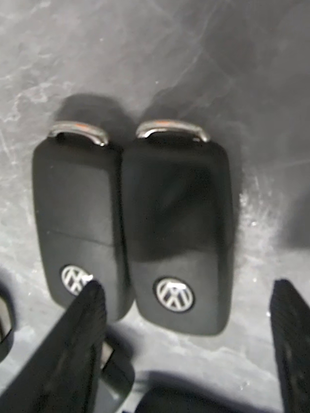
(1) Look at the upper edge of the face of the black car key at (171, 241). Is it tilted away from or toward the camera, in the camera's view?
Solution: Toward.
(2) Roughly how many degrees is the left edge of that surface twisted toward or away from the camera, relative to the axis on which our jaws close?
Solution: 14 degrees away.
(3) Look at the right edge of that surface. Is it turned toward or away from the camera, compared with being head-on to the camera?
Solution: Toward.
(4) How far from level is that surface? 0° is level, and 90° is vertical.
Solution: 3 degrees.
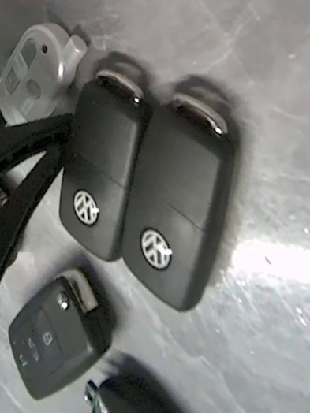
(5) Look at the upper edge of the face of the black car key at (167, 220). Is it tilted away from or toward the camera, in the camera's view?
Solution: Toward.
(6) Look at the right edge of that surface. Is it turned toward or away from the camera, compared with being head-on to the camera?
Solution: Toward.
